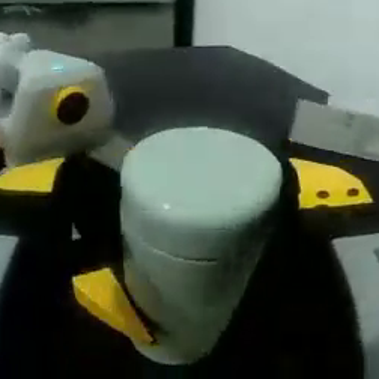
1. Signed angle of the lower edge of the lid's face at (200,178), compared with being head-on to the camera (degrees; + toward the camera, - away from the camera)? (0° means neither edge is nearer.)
45
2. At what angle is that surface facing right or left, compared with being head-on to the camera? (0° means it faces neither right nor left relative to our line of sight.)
right by 8°
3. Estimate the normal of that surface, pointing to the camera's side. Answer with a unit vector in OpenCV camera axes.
x=0.08, y=-0.67, z=-0.74
